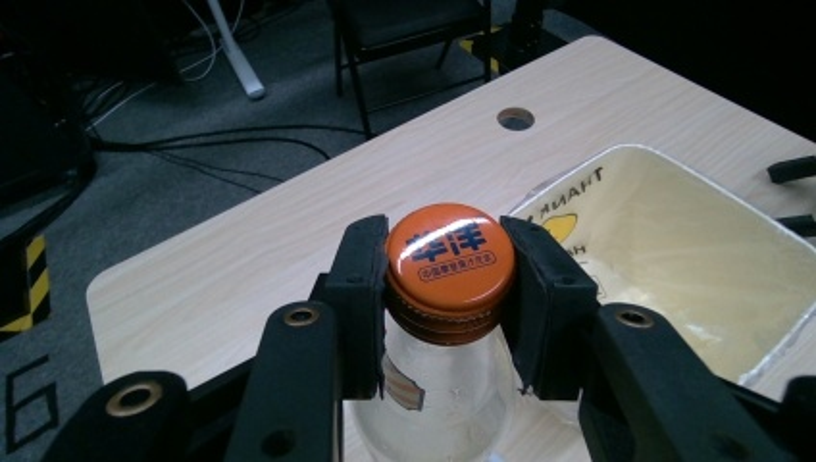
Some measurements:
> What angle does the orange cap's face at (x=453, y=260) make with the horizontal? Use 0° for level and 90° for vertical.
6°
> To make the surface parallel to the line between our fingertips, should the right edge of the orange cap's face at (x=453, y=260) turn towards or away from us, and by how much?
turn it away from us by 1°
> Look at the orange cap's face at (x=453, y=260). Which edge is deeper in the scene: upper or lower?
upper
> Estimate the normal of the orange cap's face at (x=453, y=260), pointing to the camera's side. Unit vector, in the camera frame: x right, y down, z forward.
x=-0.03, y=-0.66, z=-0.75
